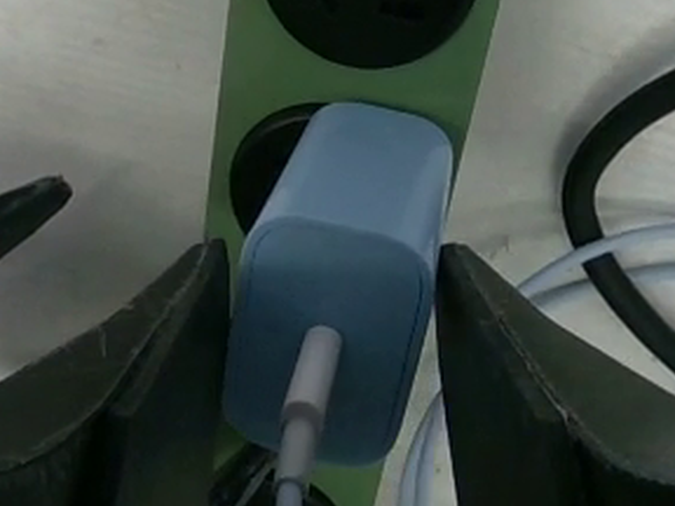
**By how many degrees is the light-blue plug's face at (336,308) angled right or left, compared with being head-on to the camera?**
12° left

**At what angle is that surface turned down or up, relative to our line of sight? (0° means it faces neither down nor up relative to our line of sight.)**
29° down

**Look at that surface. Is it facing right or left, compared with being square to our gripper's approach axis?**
left

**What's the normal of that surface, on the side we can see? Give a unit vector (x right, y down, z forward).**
[-0.18, 0.43, -0.88]

